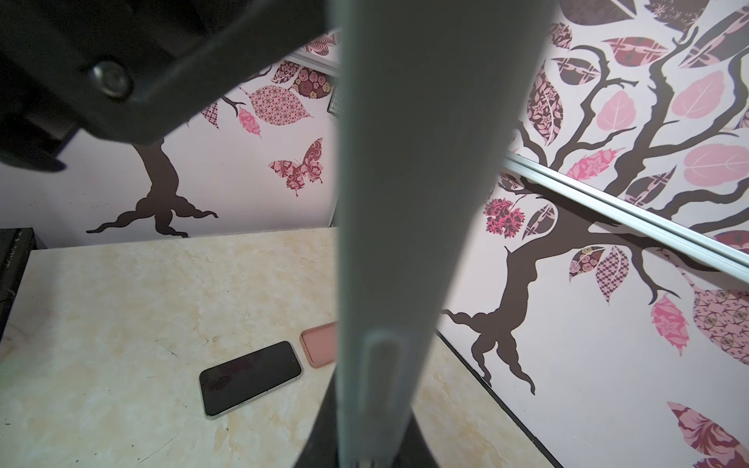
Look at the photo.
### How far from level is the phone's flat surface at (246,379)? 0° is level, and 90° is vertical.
1°

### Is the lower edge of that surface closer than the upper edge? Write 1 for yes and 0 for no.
1

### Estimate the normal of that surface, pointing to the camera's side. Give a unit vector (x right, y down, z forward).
[0.32, -0.84, -0.44]

